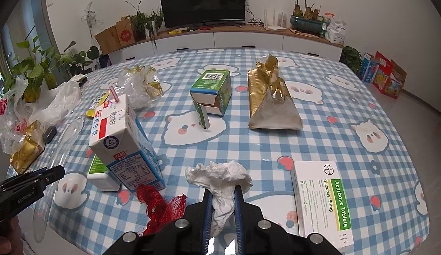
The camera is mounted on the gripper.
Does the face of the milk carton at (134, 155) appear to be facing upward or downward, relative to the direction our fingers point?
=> Downward.
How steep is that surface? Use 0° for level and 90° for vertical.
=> 89 degrees.
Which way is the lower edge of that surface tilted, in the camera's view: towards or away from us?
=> Away from us.
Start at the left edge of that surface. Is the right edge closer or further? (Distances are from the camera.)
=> Further.
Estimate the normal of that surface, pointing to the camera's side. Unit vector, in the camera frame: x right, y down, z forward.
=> [0.45, 0.60, -0.66]
